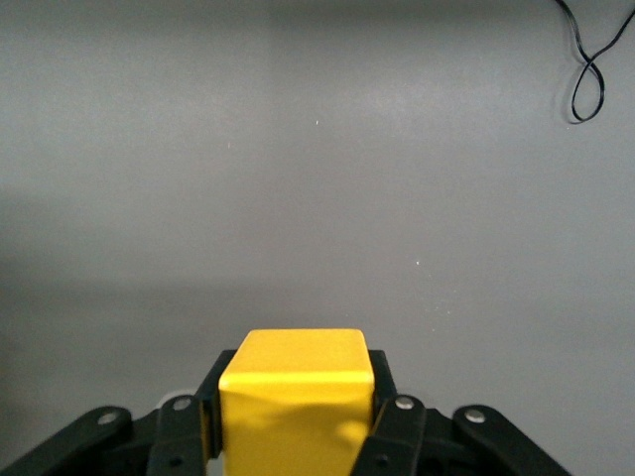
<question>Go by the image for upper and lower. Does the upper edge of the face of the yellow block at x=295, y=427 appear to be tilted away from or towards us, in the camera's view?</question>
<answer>towards</answer>
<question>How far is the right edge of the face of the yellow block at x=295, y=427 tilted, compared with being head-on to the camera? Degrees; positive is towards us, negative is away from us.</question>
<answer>6</answer>
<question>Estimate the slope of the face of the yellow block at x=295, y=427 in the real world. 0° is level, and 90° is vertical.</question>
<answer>3 degrees</answer>
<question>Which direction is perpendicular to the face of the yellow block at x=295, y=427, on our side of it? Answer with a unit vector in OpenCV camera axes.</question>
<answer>[-0.03, 0.11, -0.99]</answer>
